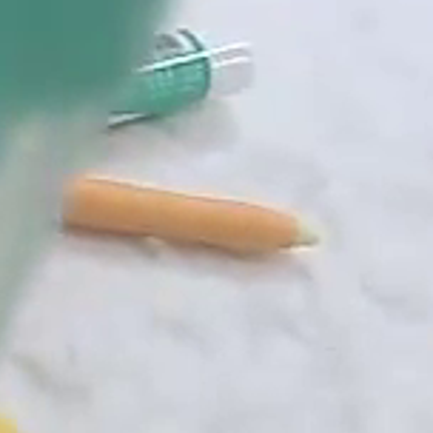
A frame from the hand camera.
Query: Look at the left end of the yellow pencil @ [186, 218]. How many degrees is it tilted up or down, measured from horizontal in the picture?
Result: Up by 9°.
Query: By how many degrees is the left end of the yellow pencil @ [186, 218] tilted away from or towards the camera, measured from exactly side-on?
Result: Towards the camera by 12°.
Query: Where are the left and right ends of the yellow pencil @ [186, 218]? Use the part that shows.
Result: [67, 200] and [315, 238]
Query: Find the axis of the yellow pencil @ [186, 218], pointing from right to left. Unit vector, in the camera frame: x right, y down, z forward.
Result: (-0.96, -0.14, -0.22)
